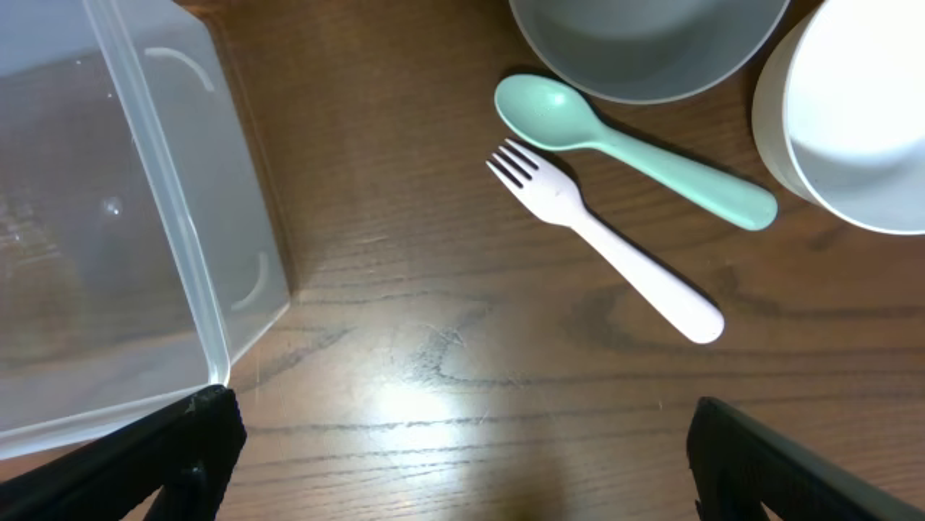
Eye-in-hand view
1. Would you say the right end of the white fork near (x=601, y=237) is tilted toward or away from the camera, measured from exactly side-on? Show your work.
Ends: right (x=716, y=337); left (x=497, y=148)
Axis, left to right (right, down, forward): x=0.77, y=0.63, z=0.11
Result: away
